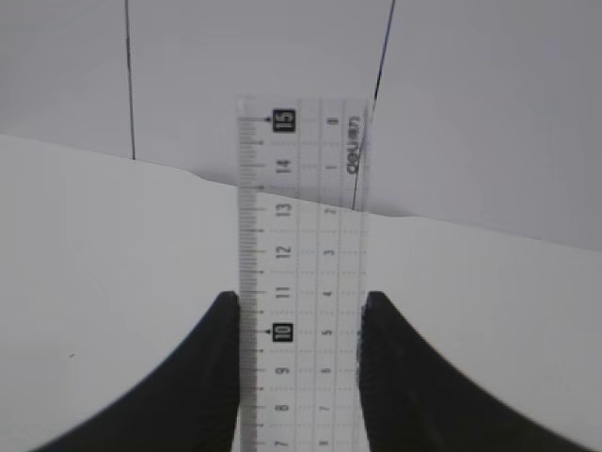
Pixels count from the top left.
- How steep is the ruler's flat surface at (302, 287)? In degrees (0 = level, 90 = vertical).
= 76°.
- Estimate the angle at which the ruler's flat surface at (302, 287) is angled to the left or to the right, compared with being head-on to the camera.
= To the right by 2°.
